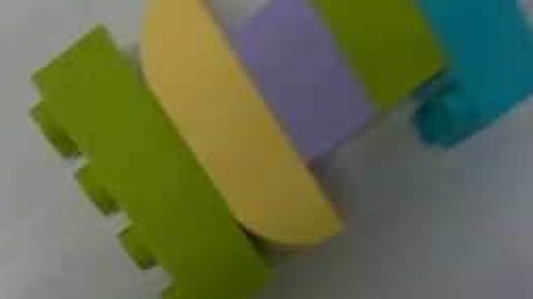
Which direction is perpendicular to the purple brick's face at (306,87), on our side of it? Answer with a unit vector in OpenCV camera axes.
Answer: (0.08, -0.17, -0.98)
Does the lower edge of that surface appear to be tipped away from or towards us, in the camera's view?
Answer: towards
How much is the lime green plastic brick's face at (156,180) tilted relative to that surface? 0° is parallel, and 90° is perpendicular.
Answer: 1 degree
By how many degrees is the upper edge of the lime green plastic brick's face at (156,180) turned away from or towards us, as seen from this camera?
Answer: 7 degrees away
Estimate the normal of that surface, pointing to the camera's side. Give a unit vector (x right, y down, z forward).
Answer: (0.09, -0.16, -0.98)
